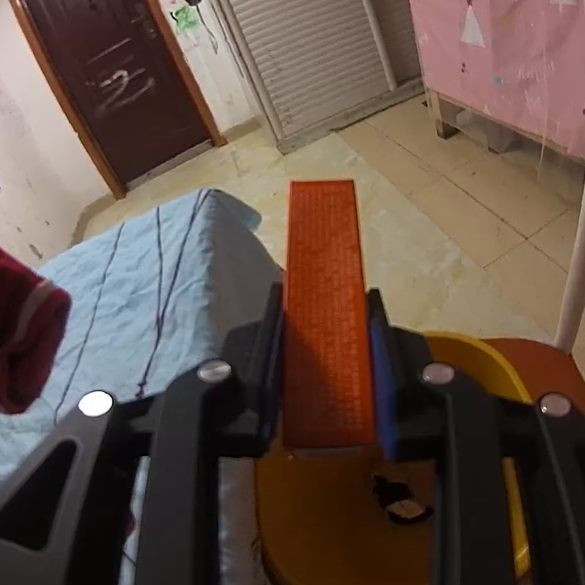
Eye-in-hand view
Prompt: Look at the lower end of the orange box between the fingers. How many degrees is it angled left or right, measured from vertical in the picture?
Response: right by 2°

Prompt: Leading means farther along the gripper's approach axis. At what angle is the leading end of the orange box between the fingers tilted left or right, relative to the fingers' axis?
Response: left by 2°

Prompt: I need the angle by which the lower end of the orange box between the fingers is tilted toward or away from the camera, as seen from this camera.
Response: toward the camera by 27°

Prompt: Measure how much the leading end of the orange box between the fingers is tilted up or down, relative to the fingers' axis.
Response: up by 36°

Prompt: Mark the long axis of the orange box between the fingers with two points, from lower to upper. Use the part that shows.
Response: 331,451 and 321,180

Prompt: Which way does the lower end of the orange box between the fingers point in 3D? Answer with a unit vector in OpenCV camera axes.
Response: [-0.01, 0.89, -0.46]

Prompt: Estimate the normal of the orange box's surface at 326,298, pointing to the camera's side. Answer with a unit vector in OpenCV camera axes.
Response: [-0.09, -0.46, -0.89]

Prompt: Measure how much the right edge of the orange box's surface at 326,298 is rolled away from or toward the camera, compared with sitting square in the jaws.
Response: toward the camera by 1°

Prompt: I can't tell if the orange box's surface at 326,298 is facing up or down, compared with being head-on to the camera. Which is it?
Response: up

